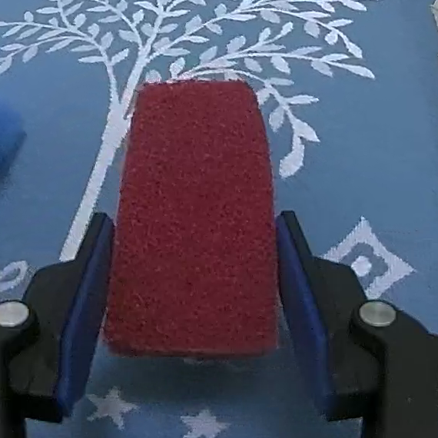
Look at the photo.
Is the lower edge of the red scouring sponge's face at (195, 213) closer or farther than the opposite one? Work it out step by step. Normal (right, down, forward): (-0.05, -0.41, -0.91)
Result: closer
